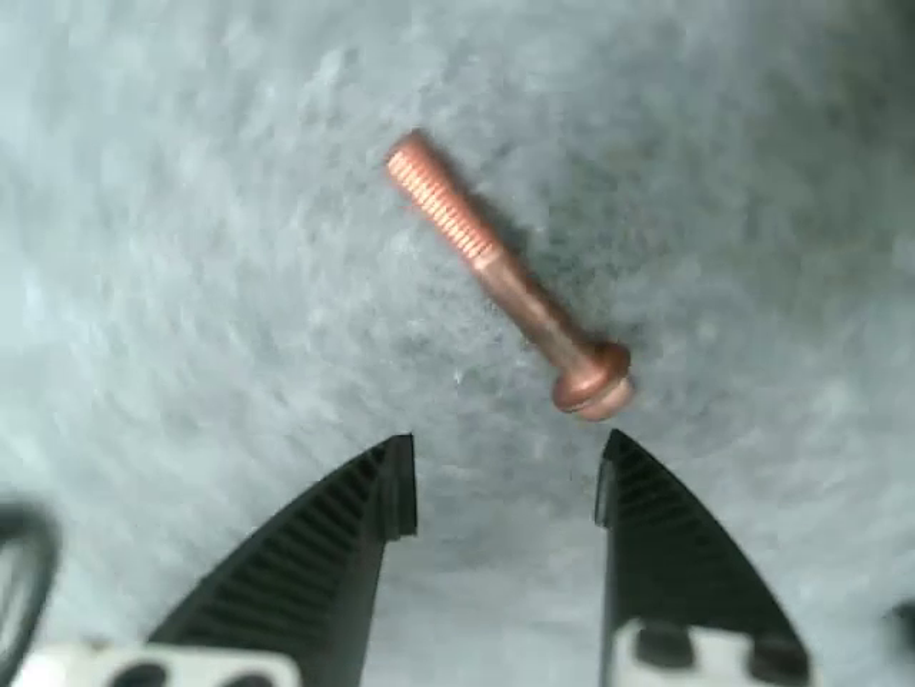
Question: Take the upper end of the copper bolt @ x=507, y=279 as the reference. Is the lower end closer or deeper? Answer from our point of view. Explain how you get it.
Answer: Ends: lower x=616, y=411; upper x=396, y=144
Axis, upper to lower (right, down, forward): x=0.63, y=0.70, z=0.33
Result: Deeper

